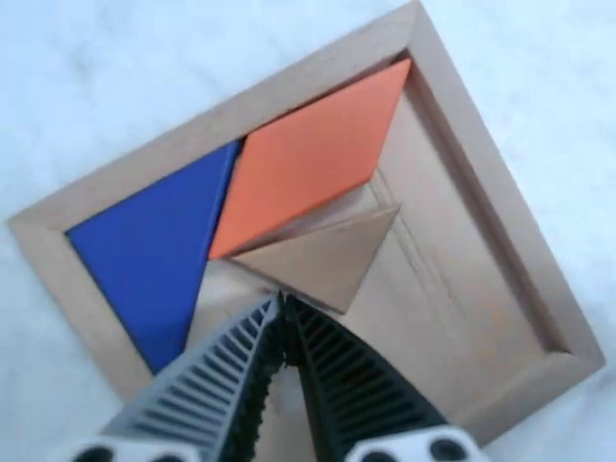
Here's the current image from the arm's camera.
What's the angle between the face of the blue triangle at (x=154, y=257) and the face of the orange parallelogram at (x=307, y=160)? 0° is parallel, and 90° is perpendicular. 2°
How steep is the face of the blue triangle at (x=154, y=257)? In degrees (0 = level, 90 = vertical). 2°
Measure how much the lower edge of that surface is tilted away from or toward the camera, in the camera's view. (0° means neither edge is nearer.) 4° away from the camera
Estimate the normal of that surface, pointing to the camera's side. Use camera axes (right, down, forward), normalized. [0.04, 0.02, -1.00]
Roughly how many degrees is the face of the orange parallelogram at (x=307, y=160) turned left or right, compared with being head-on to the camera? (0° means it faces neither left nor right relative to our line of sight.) 4° right
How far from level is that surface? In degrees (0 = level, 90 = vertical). 1°
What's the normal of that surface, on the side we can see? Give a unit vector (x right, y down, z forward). [0.06, 0.00, -1.00]
